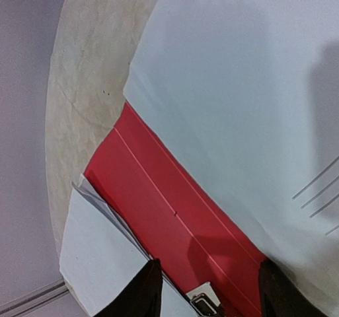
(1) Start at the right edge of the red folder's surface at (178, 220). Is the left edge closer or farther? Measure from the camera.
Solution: Farther
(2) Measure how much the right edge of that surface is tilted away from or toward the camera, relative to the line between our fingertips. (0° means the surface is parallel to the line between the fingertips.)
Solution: 29 degrees toward the camera
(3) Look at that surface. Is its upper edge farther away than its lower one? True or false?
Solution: False
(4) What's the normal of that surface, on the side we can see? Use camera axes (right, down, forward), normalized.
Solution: x=-0.63, y=0.13, z=-0.76
